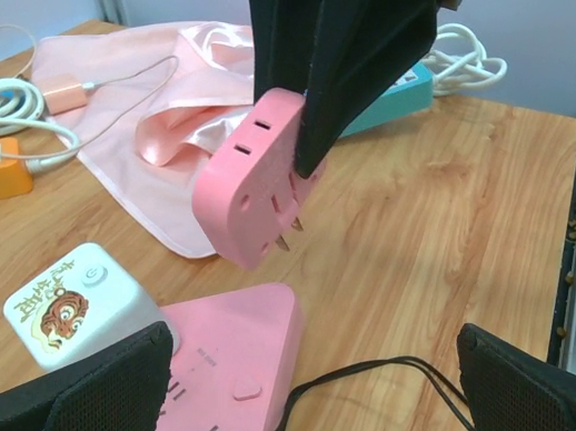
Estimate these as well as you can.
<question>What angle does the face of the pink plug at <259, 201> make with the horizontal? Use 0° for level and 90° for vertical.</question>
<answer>87°.</answer>
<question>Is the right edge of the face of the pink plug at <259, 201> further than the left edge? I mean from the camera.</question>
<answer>Yep.</answer>
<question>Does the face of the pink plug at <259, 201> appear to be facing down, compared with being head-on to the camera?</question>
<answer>Yep.</answer>
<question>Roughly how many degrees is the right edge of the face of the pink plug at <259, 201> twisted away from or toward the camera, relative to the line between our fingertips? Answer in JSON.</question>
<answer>{"direction": "away", "degrees": 58}</answer>
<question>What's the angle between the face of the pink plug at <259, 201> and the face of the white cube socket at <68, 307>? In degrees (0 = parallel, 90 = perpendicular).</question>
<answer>85°.</answer>
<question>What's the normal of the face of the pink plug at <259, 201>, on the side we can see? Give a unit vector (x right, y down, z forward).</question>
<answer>x=0.82, y=0.39, z=-0.42</answer>
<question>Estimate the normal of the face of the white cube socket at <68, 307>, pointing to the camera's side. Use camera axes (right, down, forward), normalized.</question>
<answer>x=-0.16, y=-0.67, z=-0.72</answer>
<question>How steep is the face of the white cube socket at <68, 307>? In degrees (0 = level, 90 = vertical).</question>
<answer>10°.</answer>
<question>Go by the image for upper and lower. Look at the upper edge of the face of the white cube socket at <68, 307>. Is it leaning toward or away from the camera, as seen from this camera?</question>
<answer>Away.</answer>
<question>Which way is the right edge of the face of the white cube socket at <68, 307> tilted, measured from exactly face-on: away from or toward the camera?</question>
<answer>Toward.</answer>
